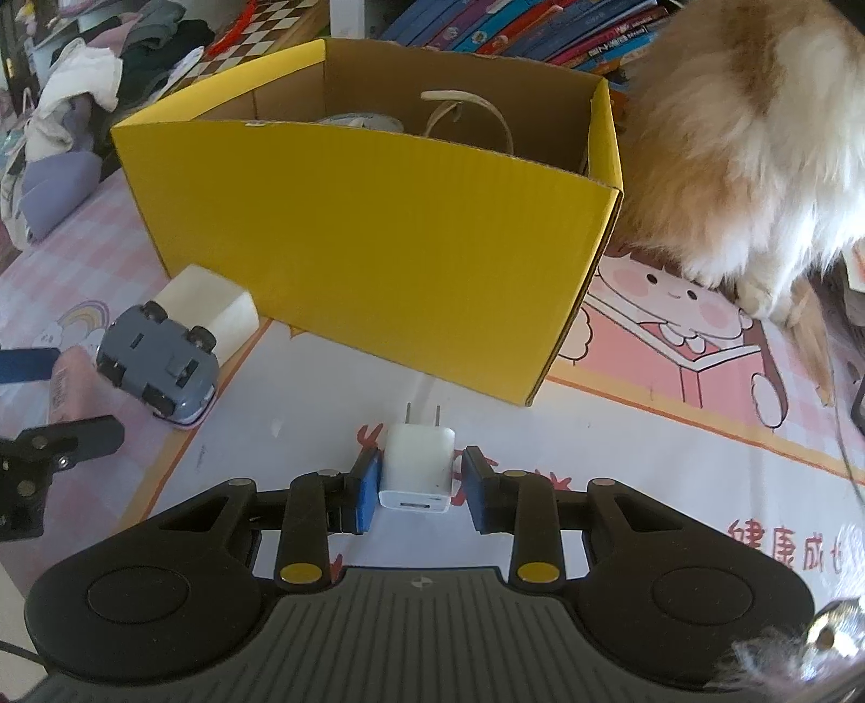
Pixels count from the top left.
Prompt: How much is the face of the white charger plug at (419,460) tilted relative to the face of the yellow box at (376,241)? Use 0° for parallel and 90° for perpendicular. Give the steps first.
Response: Normal (right, down, forward): (0.05, -0.57, -0.82)
Other normal: (-0.35, 0.73, -0.58)
Result: 87 deg.

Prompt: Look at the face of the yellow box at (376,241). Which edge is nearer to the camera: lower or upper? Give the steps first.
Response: Normal (right, down, forward): (-0.35, 0.73, -0.58)
Result: The upper edge.

